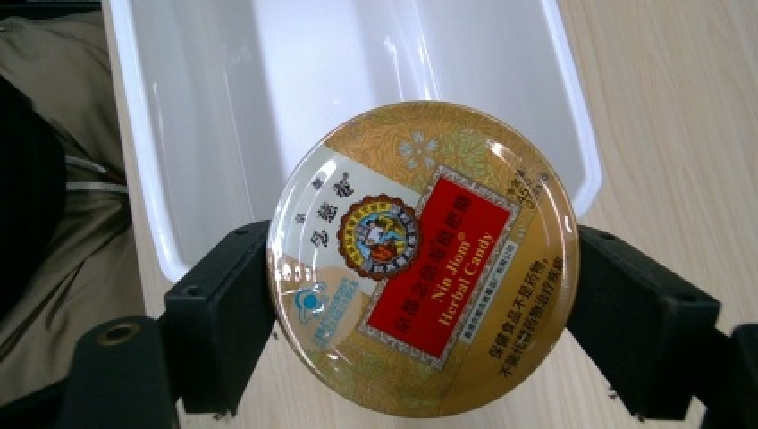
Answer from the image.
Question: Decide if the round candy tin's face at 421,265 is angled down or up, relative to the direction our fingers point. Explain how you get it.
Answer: Normal (right, down, forward): x=0.04, y=0.00, z=-1.00
Fingers: x=-0.01, y=-0.31, z=0.95
Result: Up

